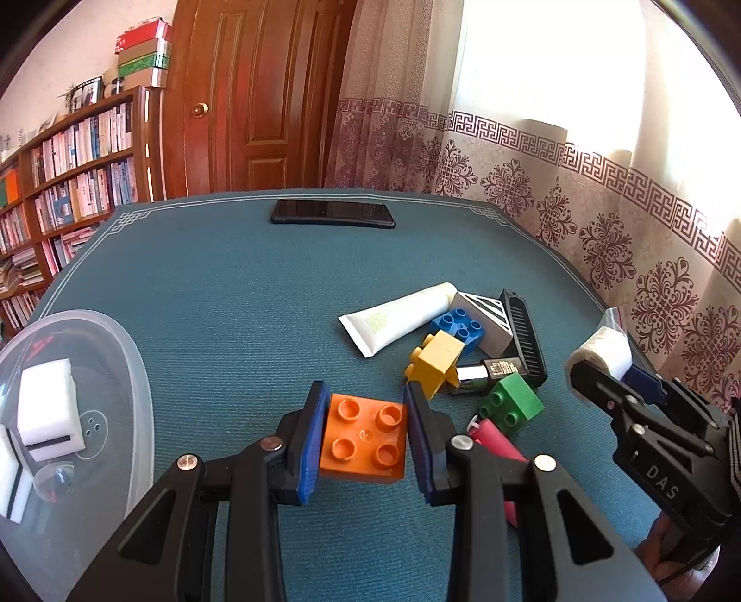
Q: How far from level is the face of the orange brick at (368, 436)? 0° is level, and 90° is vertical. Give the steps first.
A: Normal (right, down, forward): x=0.11, y=-0.63, z=-0.77
Up: x=0.14, y=-0.78, z=-0.62
Result: 12 degrees
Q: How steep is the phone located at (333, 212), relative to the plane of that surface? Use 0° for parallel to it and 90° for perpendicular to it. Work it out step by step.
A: Ends: right (396, 218); left (271, 209)
Axis, left to right (right, down, forward): x=0.98, y=0.06, z=0.17
Other normal: x=0.11, y=-0.63, z=-0.77
Result: 4 degrees
